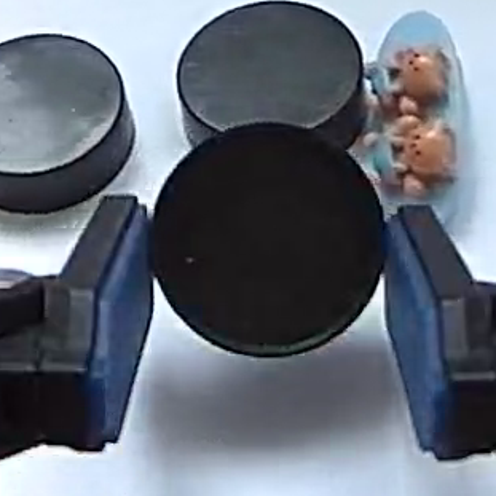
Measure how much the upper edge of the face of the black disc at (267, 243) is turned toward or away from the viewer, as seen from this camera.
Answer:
3° toward.
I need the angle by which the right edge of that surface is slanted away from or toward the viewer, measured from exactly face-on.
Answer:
4° toward.
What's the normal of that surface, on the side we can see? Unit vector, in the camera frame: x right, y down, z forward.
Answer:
[-0.08, 0.05, -1.00]
